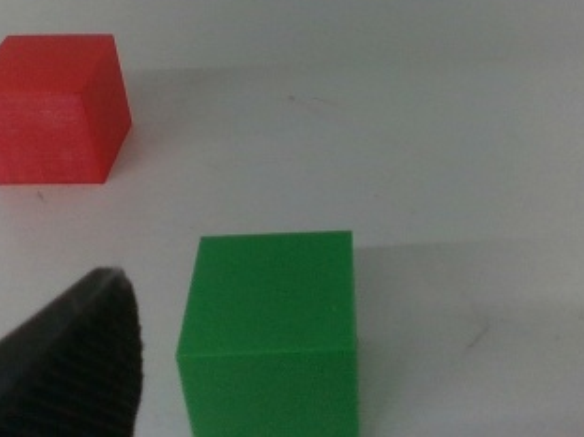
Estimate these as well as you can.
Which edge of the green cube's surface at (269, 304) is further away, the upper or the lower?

The upper edge.

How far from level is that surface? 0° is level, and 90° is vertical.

2 deg.

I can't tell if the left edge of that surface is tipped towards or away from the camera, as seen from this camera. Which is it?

Away.

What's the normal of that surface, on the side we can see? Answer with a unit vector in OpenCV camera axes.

x=-0.08, y=-0.76, z=-0.65

